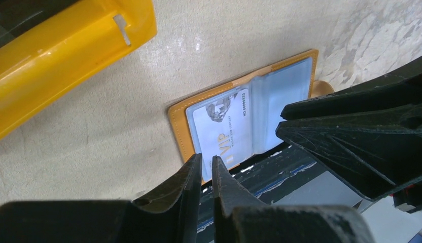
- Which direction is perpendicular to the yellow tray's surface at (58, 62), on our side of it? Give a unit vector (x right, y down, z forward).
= x=0.64, y=0.76, z=-0.10
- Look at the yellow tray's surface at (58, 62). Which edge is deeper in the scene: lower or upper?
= Lower.
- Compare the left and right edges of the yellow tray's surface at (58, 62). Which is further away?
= Right.
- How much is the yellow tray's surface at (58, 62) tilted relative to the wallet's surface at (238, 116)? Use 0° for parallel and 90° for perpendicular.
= 42 degrees.
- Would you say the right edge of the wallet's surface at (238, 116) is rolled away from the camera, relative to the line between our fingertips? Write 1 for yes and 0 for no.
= 1
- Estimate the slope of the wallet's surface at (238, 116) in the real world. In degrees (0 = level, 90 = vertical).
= 1 degree.
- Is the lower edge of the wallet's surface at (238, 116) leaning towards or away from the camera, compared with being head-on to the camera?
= Away.
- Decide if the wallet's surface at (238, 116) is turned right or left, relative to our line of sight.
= Right.
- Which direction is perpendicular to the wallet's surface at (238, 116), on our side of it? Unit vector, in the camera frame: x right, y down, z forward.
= x=0.45, y=0.49, z=-0.74
